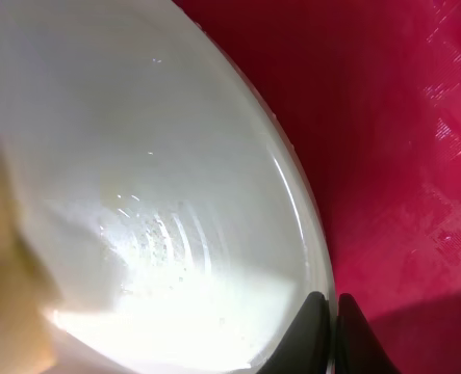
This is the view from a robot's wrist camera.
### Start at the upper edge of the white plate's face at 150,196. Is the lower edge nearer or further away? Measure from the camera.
Further away.

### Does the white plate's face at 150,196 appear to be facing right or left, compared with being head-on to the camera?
Left.

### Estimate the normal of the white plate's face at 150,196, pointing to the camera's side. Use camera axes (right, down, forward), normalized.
[-0.47, 0.35, -0.81]

